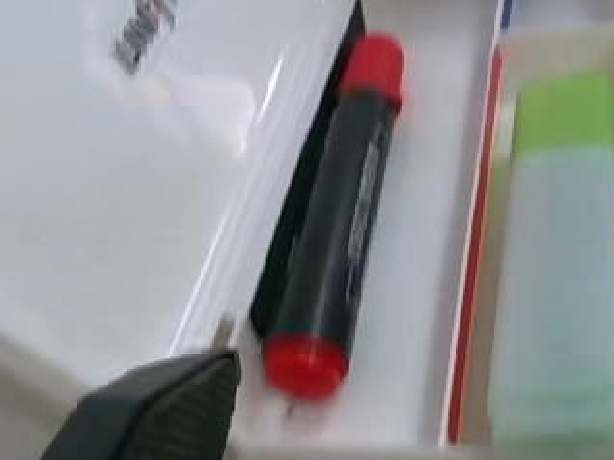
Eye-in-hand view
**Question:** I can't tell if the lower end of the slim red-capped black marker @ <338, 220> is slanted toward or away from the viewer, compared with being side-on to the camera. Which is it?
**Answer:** Toward the viewer.

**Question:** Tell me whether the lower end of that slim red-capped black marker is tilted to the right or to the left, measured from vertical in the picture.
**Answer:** To the left.

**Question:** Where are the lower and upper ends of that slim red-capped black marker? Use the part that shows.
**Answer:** <297, 399> and <381, 33>

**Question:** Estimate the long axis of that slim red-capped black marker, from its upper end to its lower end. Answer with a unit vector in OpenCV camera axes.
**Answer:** (-0.19, 0.72, -0.66)

